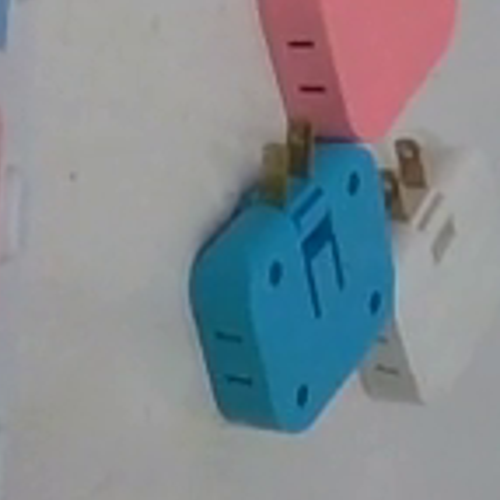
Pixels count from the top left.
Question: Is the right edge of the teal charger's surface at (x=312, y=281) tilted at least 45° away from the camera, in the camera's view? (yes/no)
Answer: Yes.

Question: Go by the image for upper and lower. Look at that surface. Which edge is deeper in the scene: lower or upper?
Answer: The lower edge.

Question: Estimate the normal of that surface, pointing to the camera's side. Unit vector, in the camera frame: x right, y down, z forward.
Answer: x=0.85, y=0.08, z=-0.52

